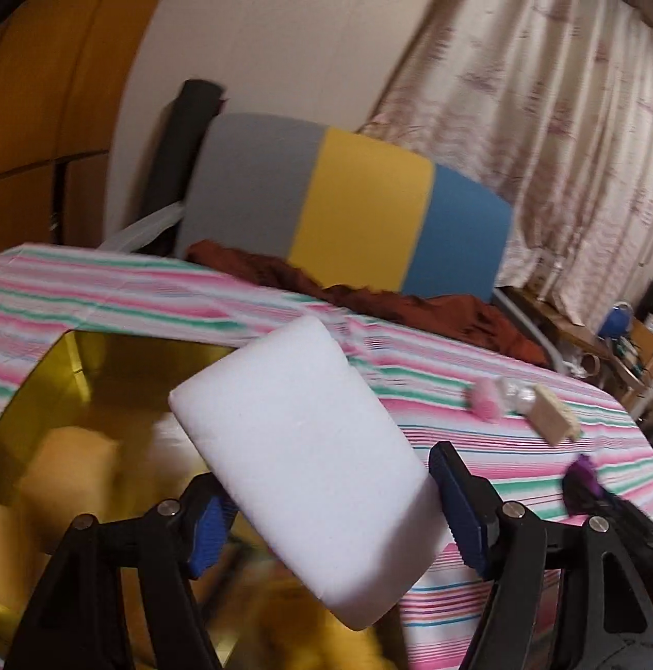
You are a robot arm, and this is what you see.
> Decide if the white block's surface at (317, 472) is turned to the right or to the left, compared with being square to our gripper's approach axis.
right
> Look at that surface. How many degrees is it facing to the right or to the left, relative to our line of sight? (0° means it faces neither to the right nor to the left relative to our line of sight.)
right by 17°
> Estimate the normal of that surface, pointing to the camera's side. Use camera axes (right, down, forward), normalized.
[0.32, -0.39, -0.86]
